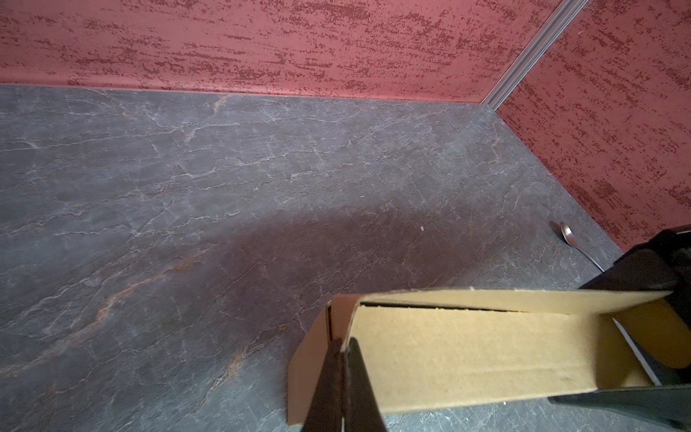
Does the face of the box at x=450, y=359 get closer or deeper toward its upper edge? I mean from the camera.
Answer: Deeper.
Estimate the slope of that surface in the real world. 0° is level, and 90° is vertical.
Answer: 0°.
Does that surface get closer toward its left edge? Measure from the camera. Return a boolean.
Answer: True
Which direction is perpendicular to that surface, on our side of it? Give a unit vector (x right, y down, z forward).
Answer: x=0.31, y=-0.54, z=-0.78
